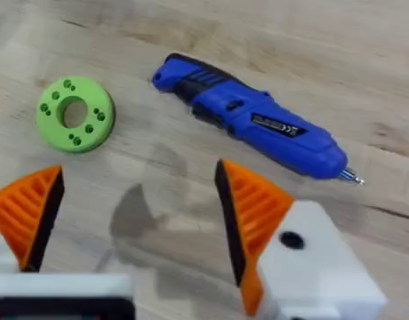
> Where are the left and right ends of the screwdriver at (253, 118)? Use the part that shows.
(160, 63) and (364, 183)
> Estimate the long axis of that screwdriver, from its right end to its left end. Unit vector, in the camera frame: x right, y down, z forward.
(-0.83, -0.55, 0.06)
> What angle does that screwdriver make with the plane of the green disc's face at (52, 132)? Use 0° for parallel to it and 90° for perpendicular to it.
3°.
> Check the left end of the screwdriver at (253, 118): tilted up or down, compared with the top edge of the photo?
Up.
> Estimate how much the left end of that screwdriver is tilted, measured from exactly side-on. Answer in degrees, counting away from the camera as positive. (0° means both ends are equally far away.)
1
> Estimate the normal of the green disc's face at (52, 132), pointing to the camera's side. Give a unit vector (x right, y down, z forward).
(0.07, -0.12, -0.99)
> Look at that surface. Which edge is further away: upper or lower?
The upper edge.
